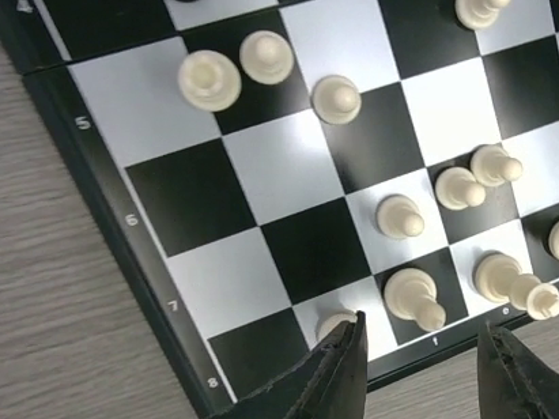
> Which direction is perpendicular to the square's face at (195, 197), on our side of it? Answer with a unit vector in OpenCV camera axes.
[0.03, 0.15, -0.99]
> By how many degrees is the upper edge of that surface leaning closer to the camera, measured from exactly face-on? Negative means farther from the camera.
8
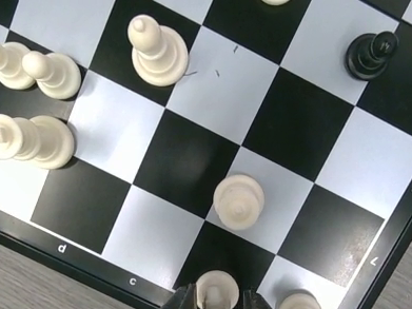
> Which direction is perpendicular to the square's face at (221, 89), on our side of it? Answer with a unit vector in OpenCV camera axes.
[-0.07, -0.01, -1.00]
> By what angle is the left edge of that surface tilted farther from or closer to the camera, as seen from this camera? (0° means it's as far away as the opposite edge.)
2 degrees farther from the camera
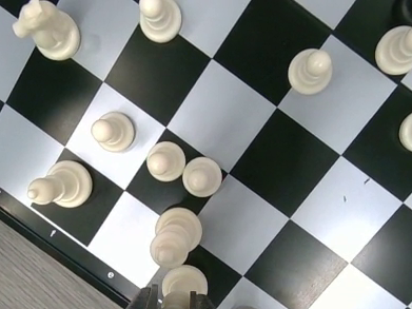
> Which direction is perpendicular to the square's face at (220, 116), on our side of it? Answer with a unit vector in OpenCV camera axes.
[-0.08, 0.02, -1.00]
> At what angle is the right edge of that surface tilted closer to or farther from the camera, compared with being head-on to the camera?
3 degrees closer to the camera
